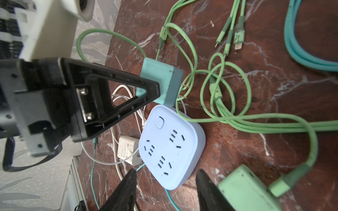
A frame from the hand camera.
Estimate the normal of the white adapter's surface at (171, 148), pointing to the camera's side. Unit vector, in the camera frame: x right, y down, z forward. x=-0.61, y=-0.14, z=-0.78
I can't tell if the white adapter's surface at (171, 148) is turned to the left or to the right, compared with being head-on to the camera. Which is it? left
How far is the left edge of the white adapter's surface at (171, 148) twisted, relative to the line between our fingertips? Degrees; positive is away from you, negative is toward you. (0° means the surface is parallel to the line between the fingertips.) 40
